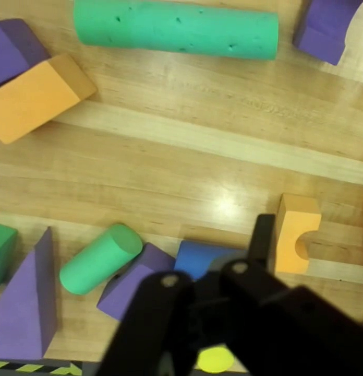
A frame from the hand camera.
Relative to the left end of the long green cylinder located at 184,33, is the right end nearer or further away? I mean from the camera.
nearer
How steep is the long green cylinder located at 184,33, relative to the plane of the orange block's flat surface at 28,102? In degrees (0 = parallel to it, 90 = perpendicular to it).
6°
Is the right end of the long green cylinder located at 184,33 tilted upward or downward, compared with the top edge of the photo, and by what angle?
2° down
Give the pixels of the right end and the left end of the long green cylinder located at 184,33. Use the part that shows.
278,36 and 75,29
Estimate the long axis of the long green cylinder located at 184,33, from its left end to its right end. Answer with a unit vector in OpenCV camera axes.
(0.97, 0.00, -0.26)
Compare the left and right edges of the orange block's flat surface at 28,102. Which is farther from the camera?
left
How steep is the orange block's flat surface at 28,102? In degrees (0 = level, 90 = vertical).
2°
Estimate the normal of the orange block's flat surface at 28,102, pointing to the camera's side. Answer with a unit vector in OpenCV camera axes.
(-0.13, 0.44, -0.89)
